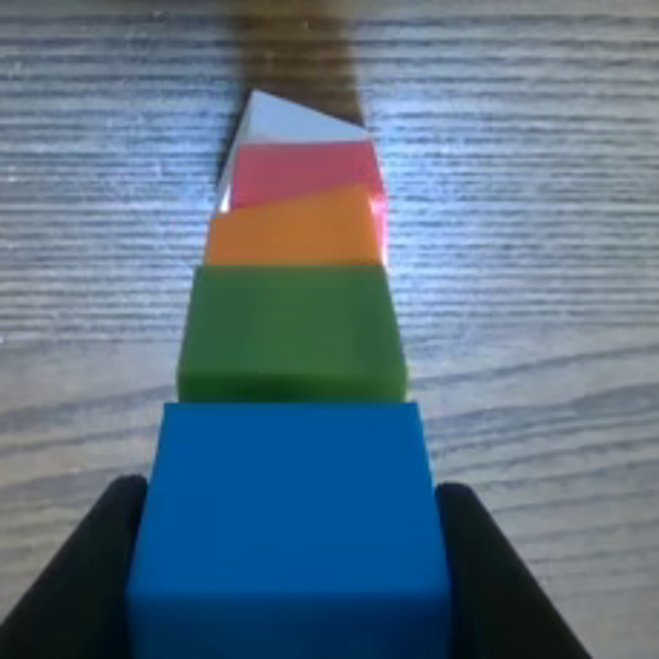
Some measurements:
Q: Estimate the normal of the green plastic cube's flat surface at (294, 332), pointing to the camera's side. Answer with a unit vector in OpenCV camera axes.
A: [0.02, -0.82, -0.57]
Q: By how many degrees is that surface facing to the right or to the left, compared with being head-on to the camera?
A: 0°
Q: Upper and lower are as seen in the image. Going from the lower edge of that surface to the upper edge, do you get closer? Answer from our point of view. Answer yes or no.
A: no
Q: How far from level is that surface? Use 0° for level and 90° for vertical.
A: 86°
